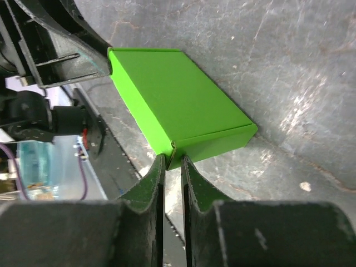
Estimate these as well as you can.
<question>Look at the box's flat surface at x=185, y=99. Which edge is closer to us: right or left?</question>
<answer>the left edge</answer>
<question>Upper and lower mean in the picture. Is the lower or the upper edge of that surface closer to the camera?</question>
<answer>the lower edge</answer>
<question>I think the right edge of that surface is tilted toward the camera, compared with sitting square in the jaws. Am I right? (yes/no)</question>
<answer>no</answer>
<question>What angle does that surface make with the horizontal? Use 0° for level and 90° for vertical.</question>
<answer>78 degrees</answer>
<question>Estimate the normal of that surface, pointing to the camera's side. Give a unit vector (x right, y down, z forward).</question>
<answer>[0.27, -0.69, -0.67]</answer>
